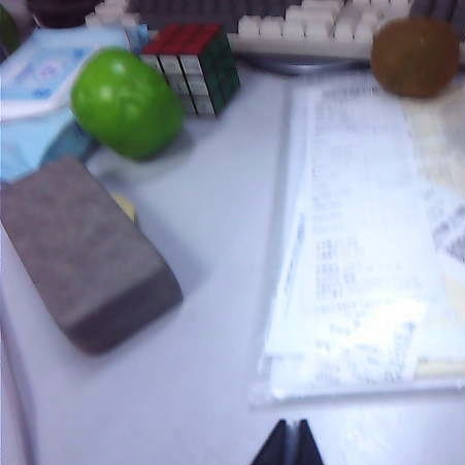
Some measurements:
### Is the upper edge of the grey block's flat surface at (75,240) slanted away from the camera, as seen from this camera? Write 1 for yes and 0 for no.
1

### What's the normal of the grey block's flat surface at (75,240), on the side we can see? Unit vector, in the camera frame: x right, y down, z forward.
[-0.25, -0.69, -0.68]

